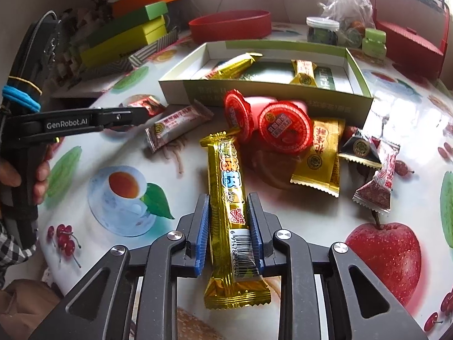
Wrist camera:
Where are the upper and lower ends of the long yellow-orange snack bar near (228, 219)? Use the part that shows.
(221, 130) and (236, 307)

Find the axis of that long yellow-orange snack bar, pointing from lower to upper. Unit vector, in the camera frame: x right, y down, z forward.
x=-0.07, y=-0.84, z=0.54

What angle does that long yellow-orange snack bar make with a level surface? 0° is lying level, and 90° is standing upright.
2 degrees.

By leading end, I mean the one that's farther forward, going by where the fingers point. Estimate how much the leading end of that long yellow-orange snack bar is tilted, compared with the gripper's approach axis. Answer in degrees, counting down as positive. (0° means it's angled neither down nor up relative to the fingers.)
-36

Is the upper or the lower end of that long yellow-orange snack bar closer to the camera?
Lower.

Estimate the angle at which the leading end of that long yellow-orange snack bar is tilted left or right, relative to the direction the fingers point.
Left by 5 degrees.

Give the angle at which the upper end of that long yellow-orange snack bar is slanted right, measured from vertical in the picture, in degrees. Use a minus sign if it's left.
-5

